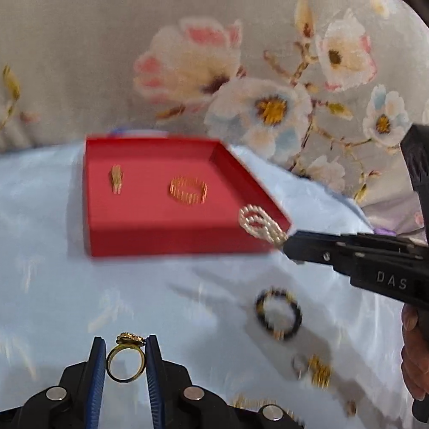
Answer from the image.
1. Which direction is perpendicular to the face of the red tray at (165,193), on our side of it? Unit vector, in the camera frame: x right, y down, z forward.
x=0.28, y=-0.77, z=-0.58
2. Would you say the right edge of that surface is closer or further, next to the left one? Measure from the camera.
further
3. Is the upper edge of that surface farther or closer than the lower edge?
farther
